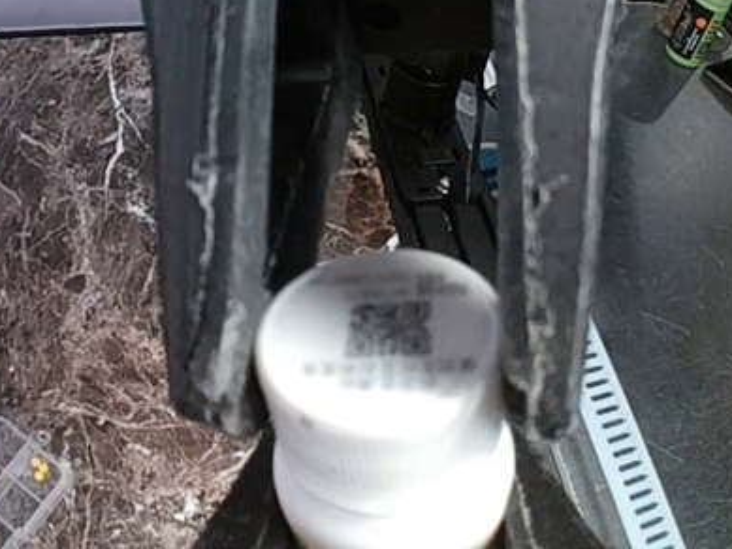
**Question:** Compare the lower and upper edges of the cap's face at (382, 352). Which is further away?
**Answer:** The upper edge.

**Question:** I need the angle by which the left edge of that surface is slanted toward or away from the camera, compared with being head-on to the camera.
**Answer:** 0°.

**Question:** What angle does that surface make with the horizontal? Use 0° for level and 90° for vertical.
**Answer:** 16°.

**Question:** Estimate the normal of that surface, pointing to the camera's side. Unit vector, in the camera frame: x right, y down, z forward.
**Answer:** x=-0.02, y=-0.72, z=-0.69

